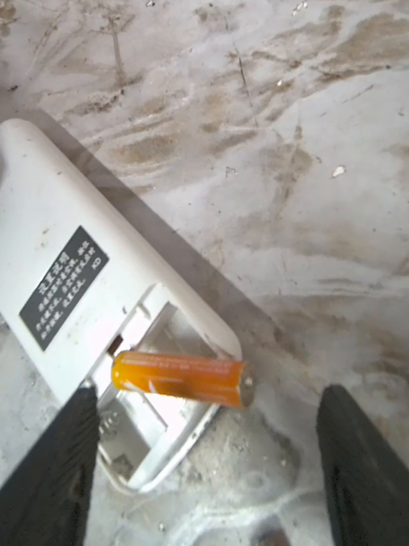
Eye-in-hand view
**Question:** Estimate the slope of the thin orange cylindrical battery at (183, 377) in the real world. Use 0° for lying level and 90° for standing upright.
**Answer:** 5°.

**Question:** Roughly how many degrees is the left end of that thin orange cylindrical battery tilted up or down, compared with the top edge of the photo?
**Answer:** Up by 9°.

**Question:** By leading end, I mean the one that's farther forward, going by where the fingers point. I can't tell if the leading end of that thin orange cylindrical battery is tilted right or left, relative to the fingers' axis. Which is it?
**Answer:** Left.

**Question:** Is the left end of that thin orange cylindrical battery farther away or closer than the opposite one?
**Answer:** Farther away.

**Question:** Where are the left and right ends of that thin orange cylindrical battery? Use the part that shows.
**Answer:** (112, 366) and (254, 388)

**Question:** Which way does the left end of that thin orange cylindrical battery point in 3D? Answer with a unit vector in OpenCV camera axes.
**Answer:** x=-0.89, y=-0.02, z=0.45

